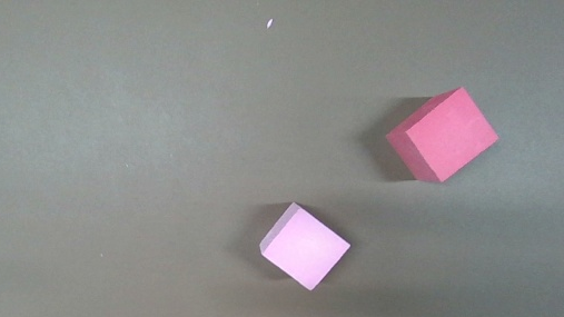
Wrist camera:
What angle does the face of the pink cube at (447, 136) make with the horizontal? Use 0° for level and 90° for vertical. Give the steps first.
Normal (right, down, forward): x=0.07, y=-0.02, z=-1.00
Up: x=0.07, y=-0.02, z=-1.00
Result: 0°

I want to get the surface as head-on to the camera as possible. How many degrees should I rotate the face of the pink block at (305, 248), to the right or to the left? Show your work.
Normal (right, down, forward): x=0.08, y=-0.04, z=-1.00
Result: turn it left by 8°

